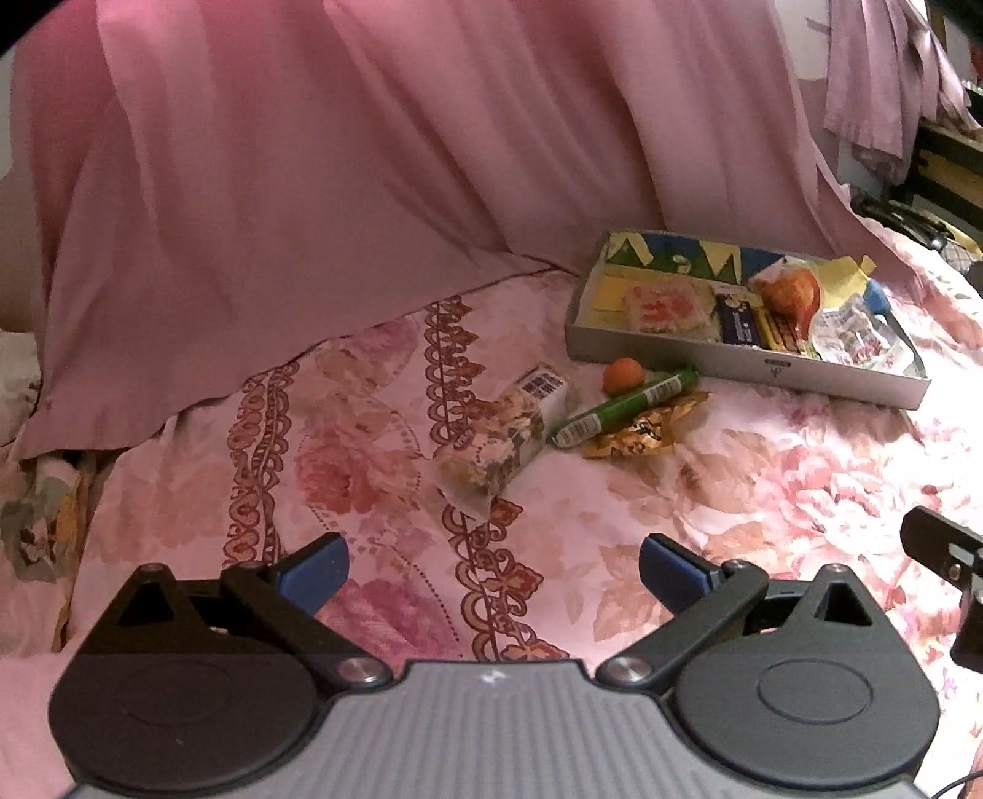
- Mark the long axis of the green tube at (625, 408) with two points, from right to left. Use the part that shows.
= (696, 372) and (553, 444)
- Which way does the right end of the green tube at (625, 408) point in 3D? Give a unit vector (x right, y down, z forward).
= [0.89, -0.39, 0.25]
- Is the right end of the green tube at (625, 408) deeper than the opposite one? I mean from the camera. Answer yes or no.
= yes
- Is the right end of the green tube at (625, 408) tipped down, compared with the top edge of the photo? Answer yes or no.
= no
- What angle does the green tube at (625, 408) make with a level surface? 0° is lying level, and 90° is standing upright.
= 3 deg
